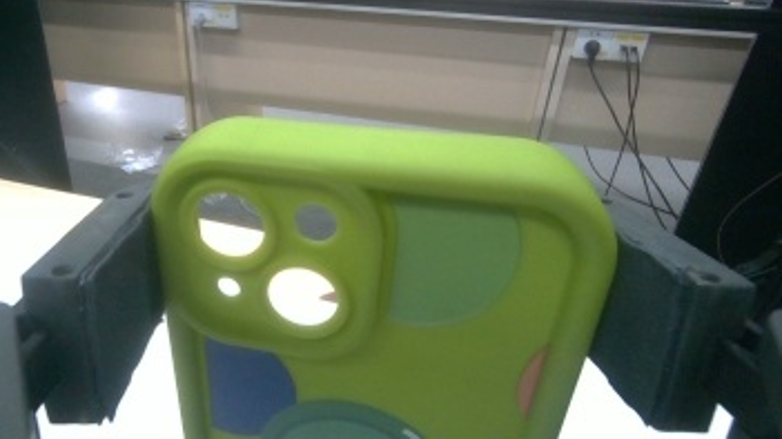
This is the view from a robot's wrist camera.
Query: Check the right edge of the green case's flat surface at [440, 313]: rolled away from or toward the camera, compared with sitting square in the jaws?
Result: Toward.
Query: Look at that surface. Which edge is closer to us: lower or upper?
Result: Upper.
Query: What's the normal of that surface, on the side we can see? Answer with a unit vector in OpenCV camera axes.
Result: [0.01, 0.38, -0.93]
